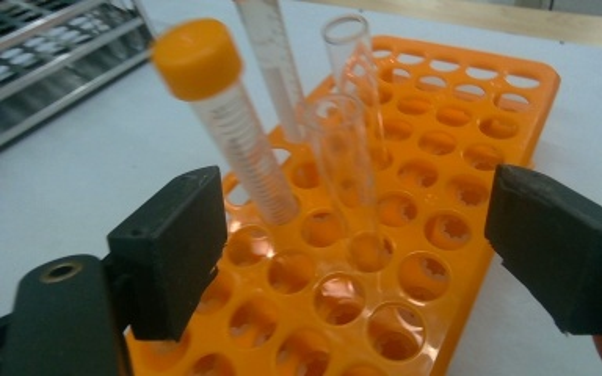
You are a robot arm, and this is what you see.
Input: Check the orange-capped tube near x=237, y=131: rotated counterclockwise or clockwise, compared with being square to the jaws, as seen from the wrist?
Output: Counterclockwise
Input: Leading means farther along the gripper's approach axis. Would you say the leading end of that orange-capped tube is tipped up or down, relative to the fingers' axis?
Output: Down
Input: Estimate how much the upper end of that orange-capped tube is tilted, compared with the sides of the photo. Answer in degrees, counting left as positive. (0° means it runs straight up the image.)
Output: 28
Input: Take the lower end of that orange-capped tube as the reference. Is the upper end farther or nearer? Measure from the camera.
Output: Nearer
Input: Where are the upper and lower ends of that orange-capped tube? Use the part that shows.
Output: x=180, y=25 and x=286, y=222
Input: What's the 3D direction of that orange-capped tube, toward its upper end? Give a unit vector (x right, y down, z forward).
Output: x=-0.21, y=-0.53, z=-0.82
